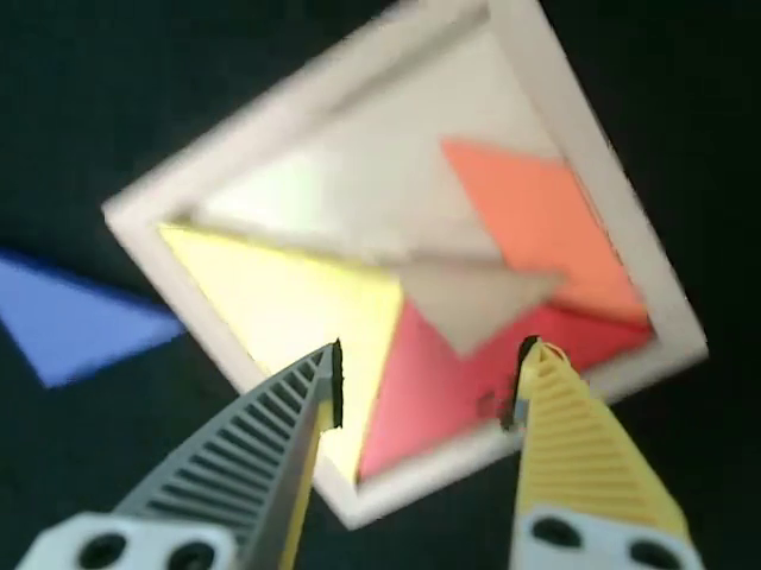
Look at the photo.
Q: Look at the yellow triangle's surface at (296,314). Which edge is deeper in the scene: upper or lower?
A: lower
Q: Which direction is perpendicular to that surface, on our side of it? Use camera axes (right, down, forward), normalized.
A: x=-0.02, y=0.33, z=-0.94
